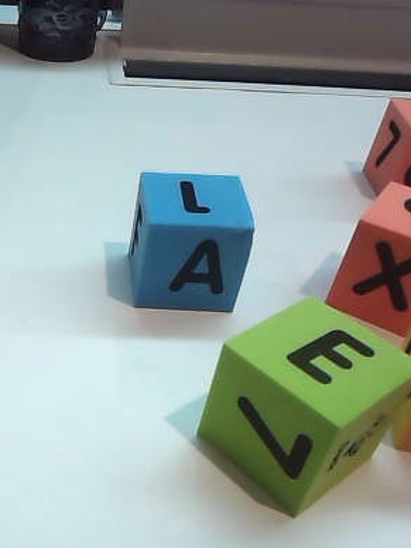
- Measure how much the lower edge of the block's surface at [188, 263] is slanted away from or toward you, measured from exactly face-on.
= 35° away from me
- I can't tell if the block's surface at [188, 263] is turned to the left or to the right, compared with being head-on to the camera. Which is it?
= To the right
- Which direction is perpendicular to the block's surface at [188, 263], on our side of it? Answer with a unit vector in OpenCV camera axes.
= (0.16, 0.58, -0.80)
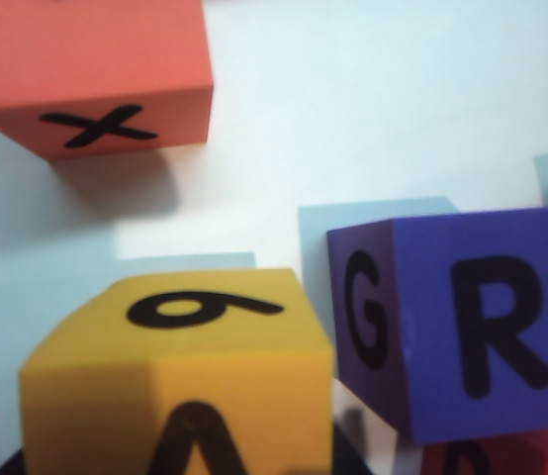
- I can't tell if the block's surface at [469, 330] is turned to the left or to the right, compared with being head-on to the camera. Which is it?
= To the right
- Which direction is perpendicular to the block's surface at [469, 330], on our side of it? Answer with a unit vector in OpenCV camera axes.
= (0.15, -0.04, -0.99)
